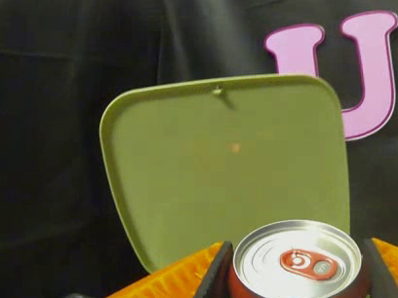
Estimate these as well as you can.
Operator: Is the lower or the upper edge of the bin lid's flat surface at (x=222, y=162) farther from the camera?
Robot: the lower edge
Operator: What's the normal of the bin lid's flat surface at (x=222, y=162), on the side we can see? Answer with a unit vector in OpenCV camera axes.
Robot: [-0.04, 0.25, -0.97]
